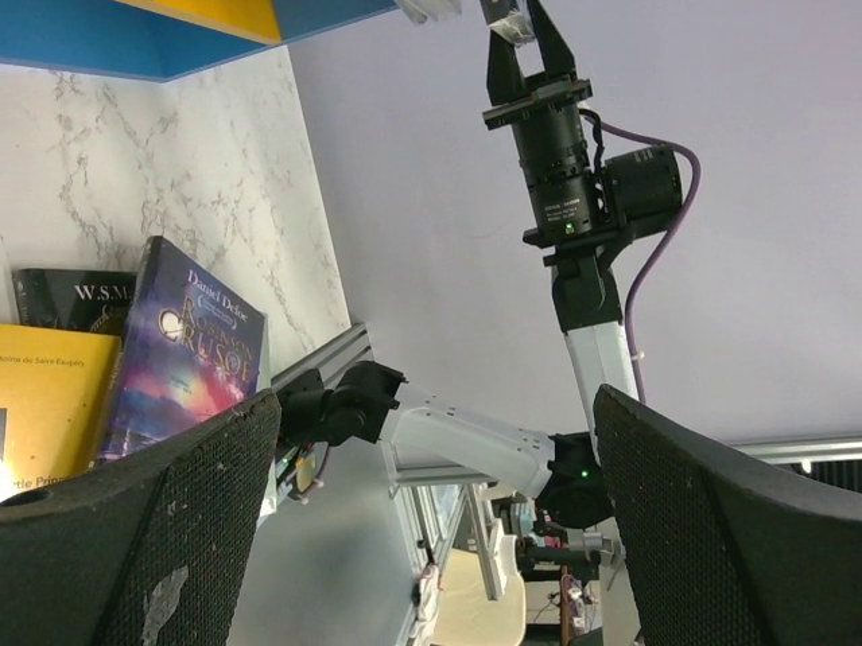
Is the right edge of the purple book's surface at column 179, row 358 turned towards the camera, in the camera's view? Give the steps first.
Normal (right, down, forward): x=0.95, y=-0.16, z=-0.26
Result: No.

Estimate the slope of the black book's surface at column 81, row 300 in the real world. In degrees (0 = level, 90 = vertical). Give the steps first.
Normal (right, down, forward): x=0.94, y=-0.16, z=-0.31
Up: x=0.95, y=-0.14, z=-0.28
Result: 2 degrees.

